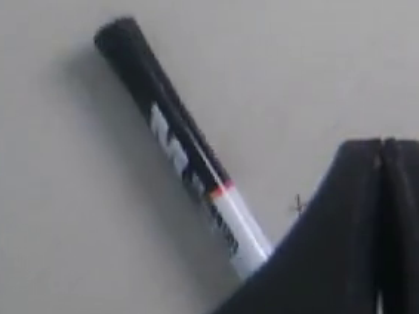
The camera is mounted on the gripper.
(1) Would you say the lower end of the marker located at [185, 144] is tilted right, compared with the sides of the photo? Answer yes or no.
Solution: yes
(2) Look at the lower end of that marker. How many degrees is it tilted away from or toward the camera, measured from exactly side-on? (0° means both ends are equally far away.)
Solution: 3° toward the camera
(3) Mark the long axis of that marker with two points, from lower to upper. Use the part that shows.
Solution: [261, 266] and [110, 23]
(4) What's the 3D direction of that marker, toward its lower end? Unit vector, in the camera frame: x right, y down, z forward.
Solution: x=0.54, y=0.84, z=-0.03
